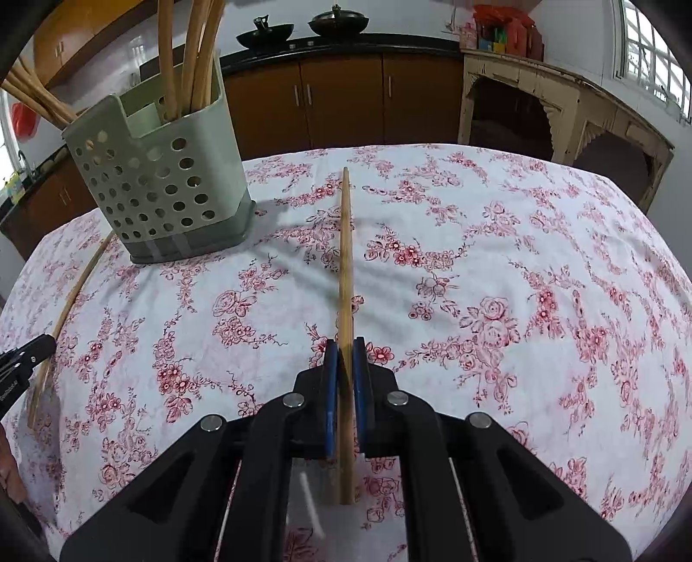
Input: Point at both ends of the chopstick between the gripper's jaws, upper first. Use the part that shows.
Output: (345,167) and (346,504)
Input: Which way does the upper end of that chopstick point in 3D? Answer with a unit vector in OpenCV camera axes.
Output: (0.00, -0.77, 0.64)
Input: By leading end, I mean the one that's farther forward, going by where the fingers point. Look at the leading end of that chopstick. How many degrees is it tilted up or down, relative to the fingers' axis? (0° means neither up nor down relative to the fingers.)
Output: Up by 36 degrees.
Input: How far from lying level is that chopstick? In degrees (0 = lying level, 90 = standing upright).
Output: 1 degree.
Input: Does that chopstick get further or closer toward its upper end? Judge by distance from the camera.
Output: Further.
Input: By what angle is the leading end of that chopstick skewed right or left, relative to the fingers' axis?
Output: 0 degrees.
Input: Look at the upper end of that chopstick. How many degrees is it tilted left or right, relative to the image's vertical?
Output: 0 degrees.
